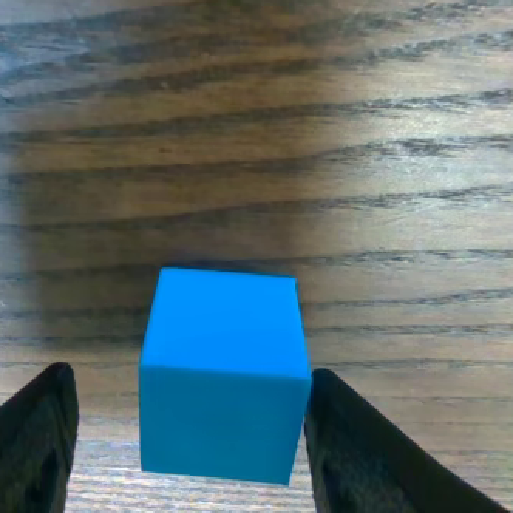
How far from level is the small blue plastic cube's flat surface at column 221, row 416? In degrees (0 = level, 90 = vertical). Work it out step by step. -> Normal (right, down, forward): [0.02, 0.47, -0.88]
Up: [0.04, 0.53, -0.85]
Result: 4°.
